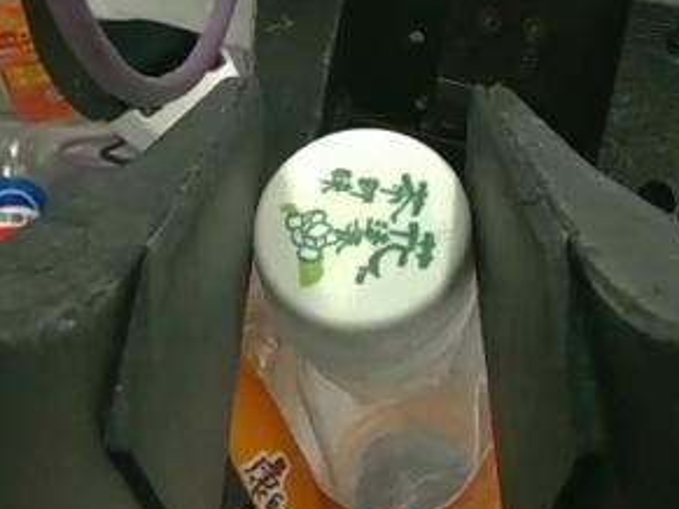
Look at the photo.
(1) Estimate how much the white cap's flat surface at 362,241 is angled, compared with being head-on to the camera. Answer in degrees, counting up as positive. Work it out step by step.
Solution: Normal (right, down, forward): x=-0.16, y=-0.29, z=-0.94
Result: 18
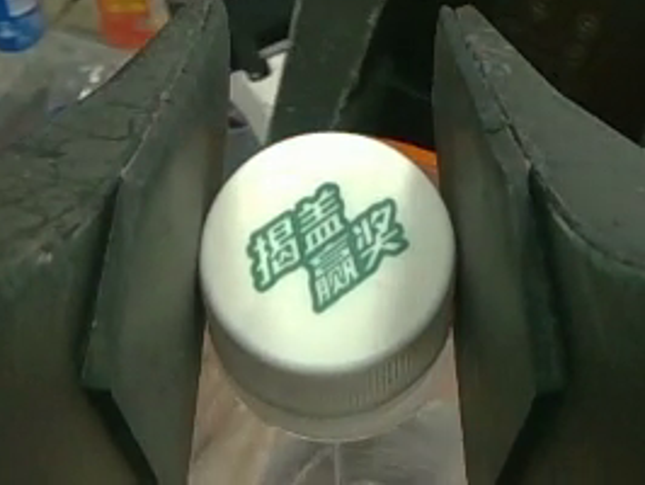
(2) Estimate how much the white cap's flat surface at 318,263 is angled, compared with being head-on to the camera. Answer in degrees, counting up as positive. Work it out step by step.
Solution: Normal (right, down, forward): x=-0.09, y=-0.35, z=-0.93
Result: 19
